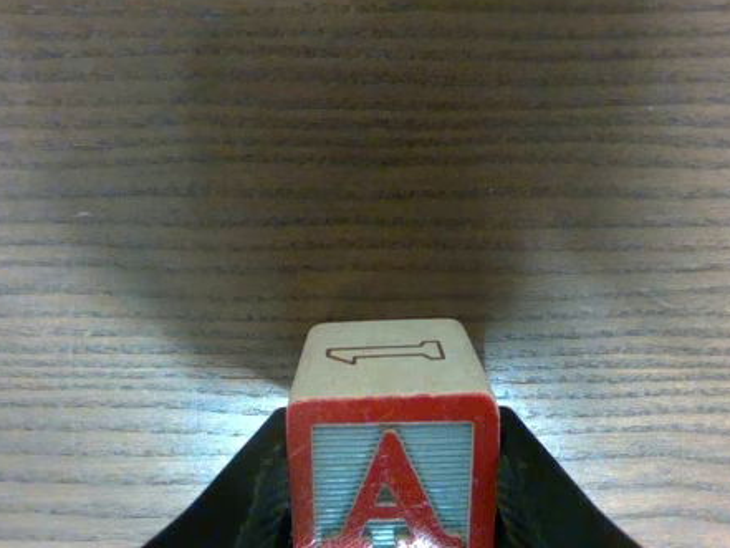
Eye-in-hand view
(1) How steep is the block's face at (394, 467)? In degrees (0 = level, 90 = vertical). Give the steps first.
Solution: Normal (right, down, forward): [-0.03, 0.23, -0.97]
Up: [0.00, 0.34, -0.94]
Result: 7°.
